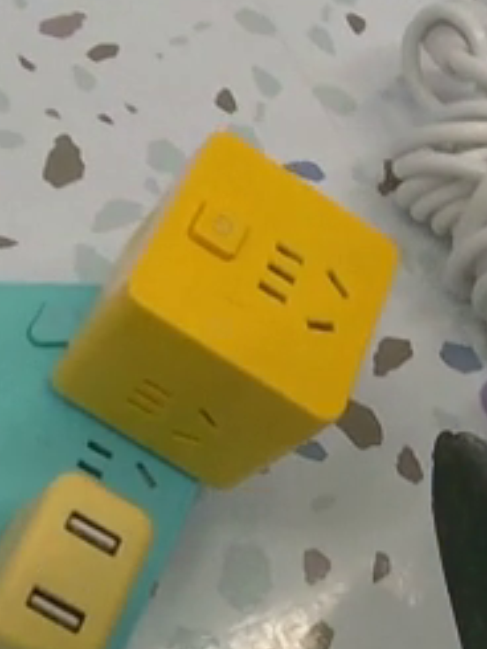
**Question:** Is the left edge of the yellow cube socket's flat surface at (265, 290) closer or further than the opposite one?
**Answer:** Closer

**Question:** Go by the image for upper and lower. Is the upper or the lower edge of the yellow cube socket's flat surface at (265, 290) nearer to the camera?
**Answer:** Lower

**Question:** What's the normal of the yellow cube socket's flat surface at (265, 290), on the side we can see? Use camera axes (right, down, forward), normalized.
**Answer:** x=0.43, y=-0.39, z=-0.81

